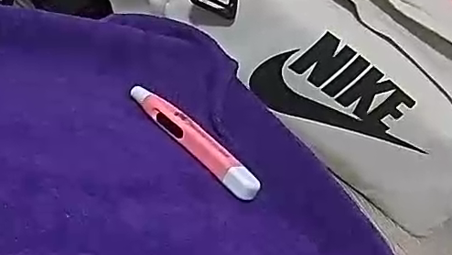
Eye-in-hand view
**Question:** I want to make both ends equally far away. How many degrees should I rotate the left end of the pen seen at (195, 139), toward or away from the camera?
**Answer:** Turn it 28° toward the camera.

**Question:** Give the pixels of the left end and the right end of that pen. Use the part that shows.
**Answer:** (132, 88) and (254, 196)

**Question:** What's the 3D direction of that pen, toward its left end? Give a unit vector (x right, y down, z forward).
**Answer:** [-0.70, -0.57, 0.43]

